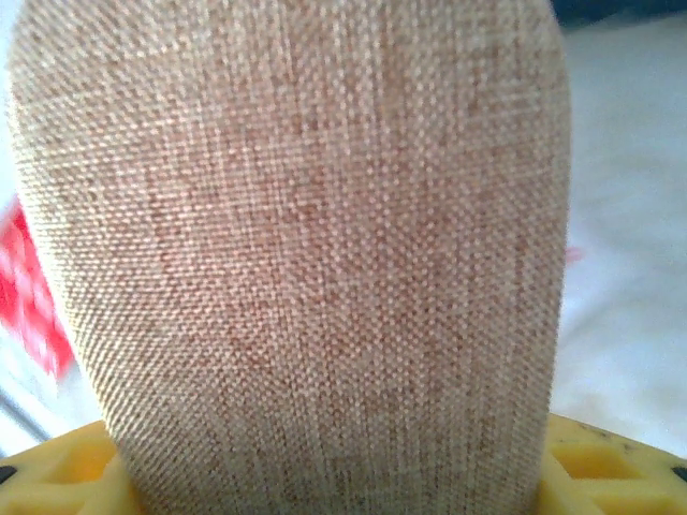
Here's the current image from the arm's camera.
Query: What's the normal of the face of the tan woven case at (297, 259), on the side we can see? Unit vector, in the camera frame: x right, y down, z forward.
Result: [0.01, 0.23, -0.97]
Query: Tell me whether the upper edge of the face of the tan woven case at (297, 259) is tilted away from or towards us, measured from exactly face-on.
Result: Towards
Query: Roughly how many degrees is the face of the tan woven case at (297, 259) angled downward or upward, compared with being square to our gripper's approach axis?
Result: 12 degrees up
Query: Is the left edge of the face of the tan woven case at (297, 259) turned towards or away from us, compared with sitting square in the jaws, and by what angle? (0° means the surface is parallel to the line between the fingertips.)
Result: 1 degree towards
